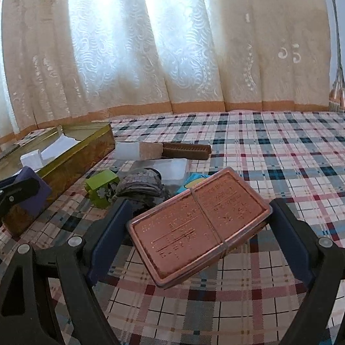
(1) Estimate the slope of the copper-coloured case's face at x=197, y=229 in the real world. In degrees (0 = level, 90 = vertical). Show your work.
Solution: Normal (right, down, forward): (-0.13, -0.63, -0.77)
Up: (-0.15, -0.84, -0.53)
Result: 18 degrees
